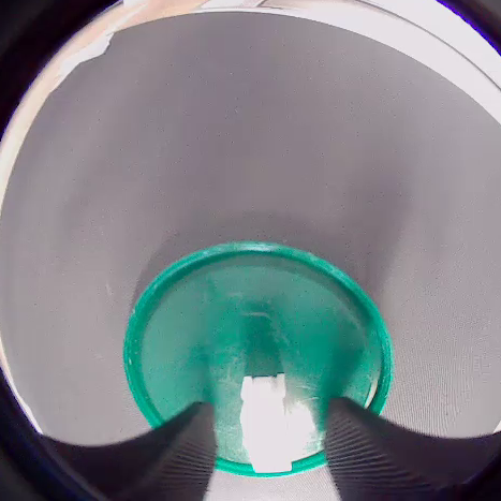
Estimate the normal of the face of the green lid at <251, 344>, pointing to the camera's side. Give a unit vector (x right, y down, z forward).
[-0.12, -0.04, -0.99]
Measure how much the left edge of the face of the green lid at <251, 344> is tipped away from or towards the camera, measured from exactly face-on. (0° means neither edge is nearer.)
7° away
